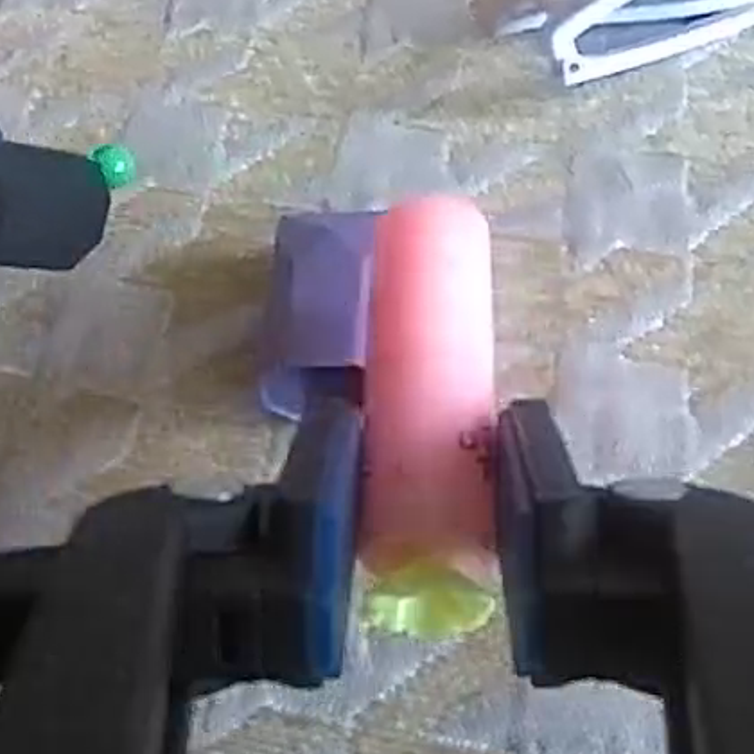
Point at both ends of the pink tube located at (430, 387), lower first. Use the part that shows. (428, 578) and (433, 196)
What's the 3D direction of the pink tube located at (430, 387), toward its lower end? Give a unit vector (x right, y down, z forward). [-0.04, 0.74, -0.67]
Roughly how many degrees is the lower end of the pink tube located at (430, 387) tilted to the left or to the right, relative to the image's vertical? 1 deg left.
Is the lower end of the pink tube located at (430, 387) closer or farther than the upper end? Closer.
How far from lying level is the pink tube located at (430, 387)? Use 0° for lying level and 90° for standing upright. 8 deg.
